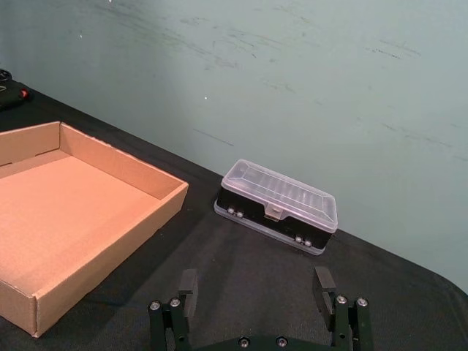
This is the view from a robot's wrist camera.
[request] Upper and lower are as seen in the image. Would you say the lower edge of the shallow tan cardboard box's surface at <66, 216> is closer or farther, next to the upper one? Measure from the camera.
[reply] Closer.
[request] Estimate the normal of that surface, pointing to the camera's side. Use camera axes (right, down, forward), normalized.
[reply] [0.31, -0.85, -0.44]
